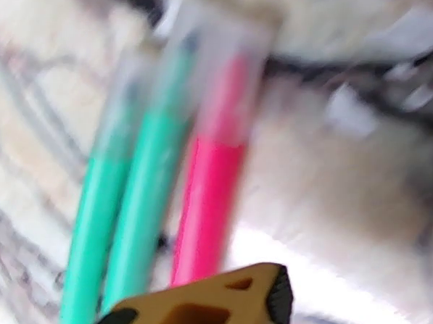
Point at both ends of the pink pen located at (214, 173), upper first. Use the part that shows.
(242, 51) and (192, 293)
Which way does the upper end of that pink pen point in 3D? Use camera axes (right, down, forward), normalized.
(0.23, -0.95, -0.21)
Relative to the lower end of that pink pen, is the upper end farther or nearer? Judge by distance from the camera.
nearer
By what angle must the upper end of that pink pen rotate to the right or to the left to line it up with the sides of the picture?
turn it left by 12°
